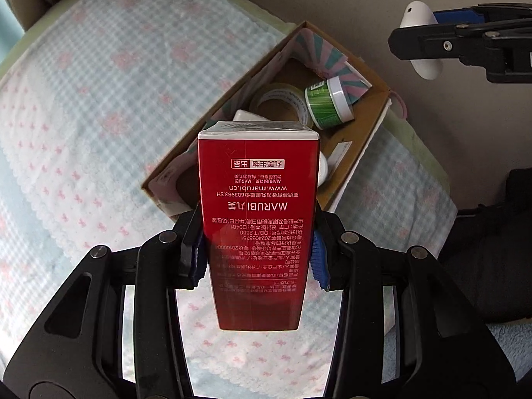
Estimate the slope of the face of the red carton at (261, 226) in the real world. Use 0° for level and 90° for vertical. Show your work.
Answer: Normal (right, down, forward): (0.03, 0.37, -0.93)
Up: (0.18, 0.00, -0.98)
Result: 23 degrees
